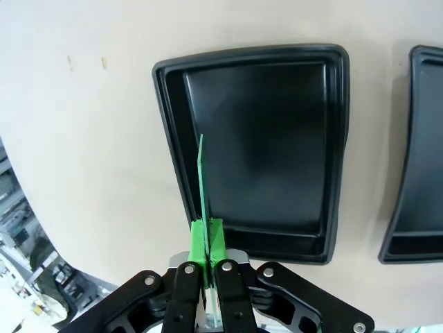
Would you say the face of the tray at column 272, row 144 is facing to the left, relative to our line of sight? yep
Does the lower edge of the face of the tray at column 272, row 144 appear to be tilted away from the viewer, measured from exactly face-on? yep
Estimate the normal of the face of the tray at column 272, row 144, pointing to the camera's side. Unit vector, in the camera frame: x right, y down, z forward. (-0.32, 0.47, -0.82)
